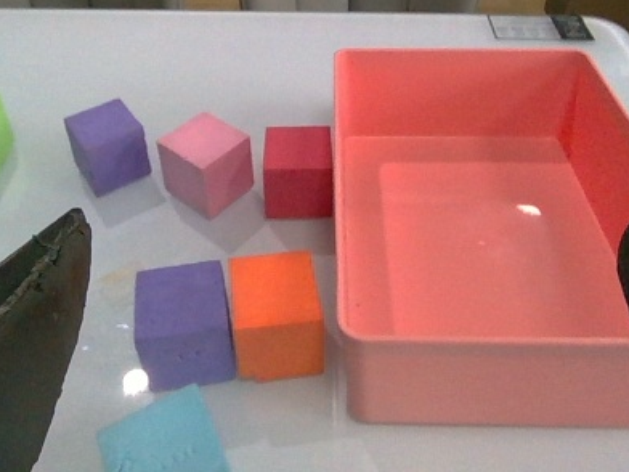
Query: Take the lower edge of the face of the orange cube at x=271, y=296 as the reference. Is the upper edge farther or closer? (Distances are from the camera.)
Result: Farther
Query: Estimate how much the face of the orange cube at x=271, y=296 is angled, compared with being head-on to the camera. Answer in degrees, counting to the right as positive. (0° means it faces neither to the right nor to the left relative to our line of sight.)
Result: -5
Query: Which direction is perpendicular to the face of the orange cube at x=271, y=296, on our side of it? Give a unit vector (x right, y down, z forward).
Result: [-0.02, -0.67, -0.74]
